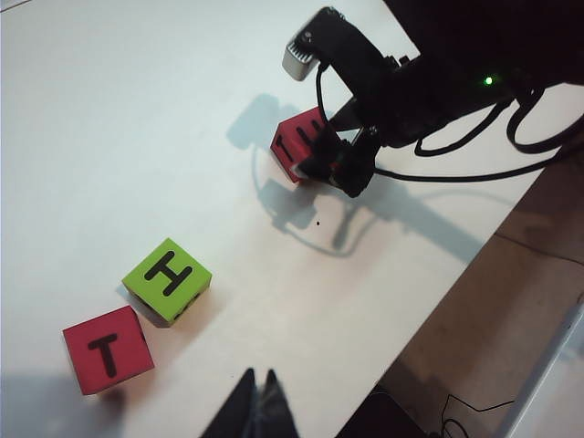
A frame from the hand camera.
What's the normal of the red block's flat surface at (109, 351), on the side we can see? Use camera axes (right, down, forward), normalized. x=0.22, y=-0.35, z=-0.91
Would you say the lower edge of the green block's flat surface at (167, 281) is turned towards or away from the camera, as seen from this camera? Towards
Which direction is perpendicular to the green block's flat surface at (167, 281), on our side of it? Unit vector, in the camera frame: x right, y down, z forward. x=0.23, y=-0.35, z=-0.91
